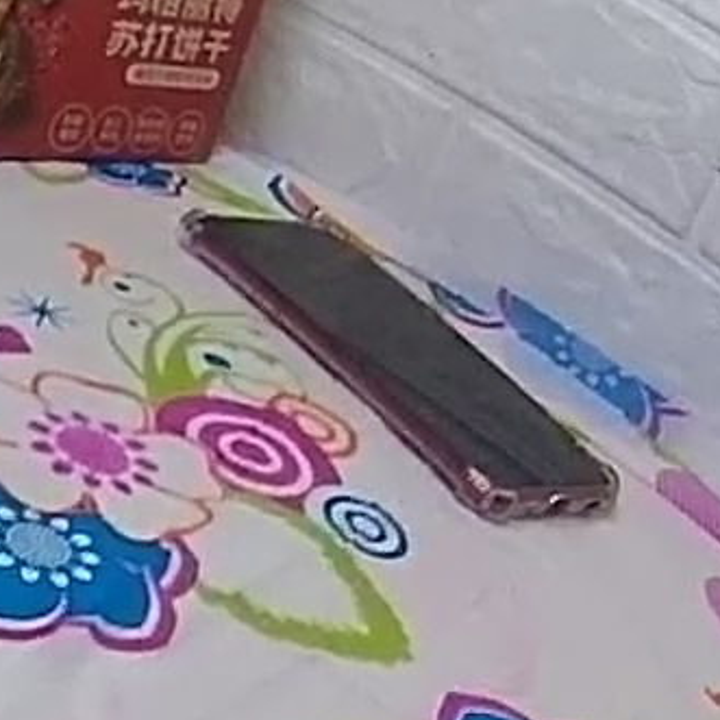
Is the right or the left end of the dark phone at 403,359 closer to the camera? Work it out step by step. Ends: right 590,533; left 205,198
Axis, left to right (right, down, forward): x=0.66, y=0.55, z=-0.52
Result: Right.
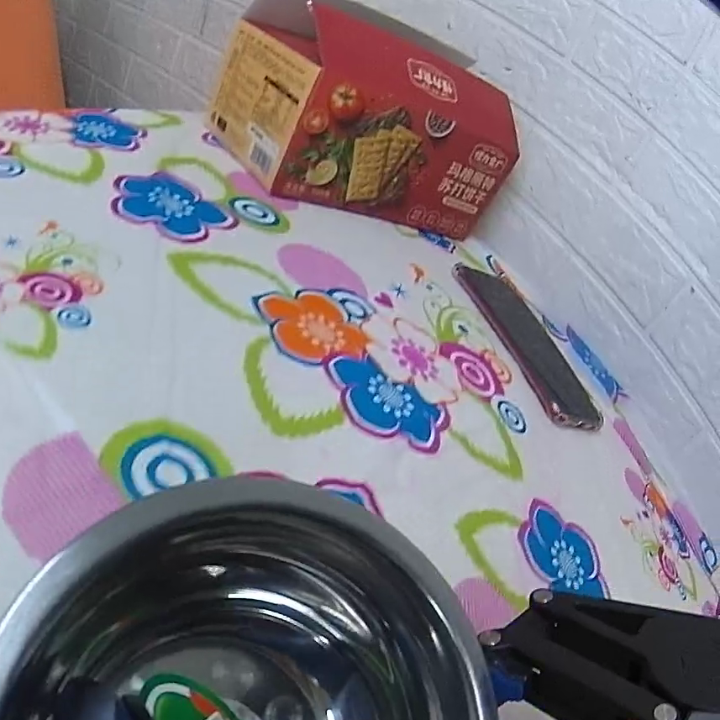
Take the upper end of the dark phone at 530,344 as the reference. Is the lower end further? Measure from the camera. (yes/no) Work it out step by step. Ends: lower 589,436; upper 464,258
Axis, upper to lower (right, down, forward): x=0.43, y=0.73, z=-0.53
Result: No.
